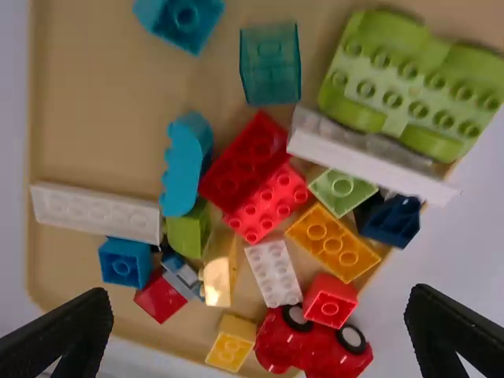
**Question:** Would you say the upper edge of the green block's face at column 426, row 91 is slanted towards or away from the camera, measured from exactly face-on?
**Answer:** towards the camera

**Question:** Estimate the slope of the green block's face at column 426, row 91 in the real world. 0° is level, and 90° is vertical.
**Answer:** 6 degrees

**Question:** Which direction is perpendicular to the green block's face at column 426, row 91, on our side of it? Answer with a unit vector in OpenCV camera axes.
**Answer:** x=-0.09, y=0.53, z=-0.84

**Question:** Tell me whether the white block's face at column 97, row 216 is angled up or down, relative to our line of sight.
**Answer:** down

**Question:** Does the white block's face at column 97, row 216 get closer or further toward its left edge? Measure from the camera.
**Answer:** further

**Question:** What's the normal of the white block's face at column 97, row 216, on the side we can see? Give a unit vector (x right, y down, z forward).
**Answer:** x=-0.14, y=0.39, z=-0.91

